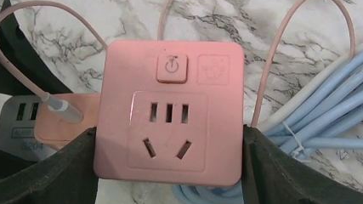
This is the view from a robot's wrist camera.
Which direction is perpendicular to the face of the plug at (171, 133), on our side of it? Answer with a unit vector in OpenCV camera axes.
[-0.10, -0.23, -0.97]
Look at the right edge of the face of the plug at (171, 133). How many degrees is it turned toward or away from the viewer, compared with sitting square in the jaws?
3° toward
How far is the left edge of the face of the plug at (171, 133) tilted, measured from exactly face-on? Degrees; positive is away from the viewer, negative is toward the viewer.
7
